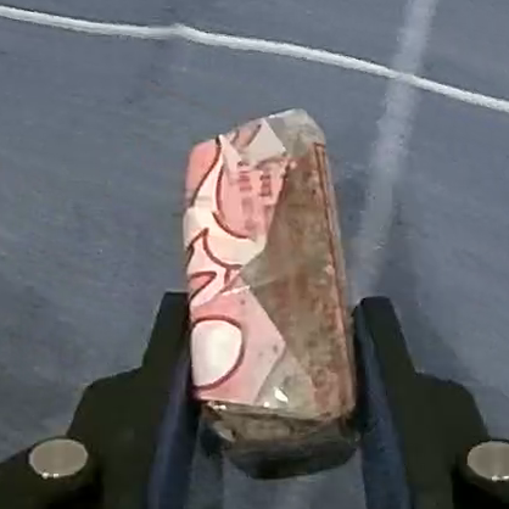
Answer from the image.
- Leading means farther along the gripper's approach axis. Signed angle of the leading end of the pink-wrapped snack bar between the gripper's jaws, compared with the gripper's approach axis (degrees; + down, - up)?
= -42
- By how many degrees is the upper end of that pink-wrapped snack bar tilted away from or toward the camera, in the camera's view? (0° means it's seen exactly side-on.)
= 21 deg away from the camera
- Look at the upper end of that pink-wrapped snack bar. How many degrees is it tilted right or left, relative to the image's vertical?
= 6 deg left
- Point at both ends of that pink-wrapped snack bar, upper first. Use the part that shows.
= <248, 115> and <285, 472>
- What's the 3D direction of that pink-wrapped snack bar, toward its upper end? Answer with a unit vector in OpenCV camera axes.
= x=-0.09, y=-0.92, z=0.39
